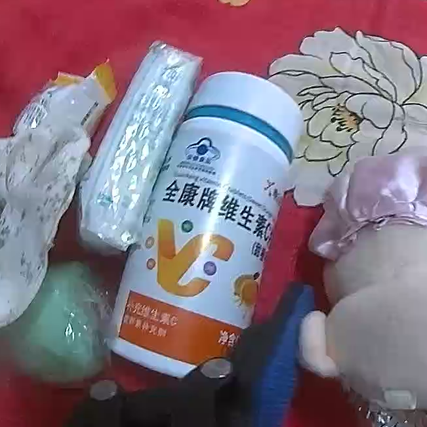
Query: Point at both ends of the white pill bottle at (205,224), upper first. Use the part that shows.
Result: (266,80) and (163,373)
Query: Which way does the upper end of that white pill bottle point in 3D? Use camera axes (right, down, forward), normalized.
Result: [0.34, -0.90, 0.27]
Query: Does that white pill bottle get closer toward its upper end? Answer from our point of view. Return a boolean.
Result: false
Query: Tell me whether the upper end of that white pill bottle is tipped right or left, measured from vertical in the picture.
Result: right
